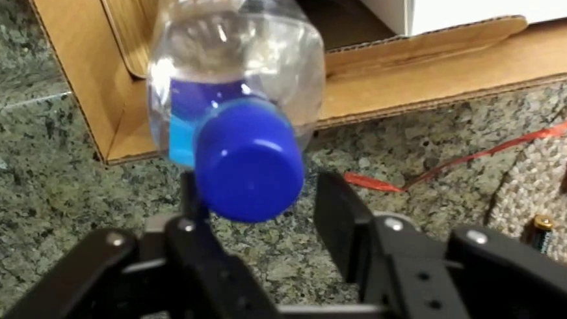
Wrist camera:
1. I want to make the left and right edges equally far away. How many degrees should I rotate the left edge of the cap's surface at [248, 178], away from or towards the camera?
Turn it away from the camera by 7 degrees
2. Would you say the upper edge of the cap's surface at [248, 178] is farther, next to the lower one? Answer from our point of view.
No
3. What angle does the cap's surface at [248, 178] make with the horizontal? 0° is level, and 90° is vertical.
8 degrees
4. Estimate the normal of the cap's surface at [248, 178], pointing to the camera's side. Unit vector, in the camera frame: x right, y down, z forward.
[0.17, 0.43, -0.89]
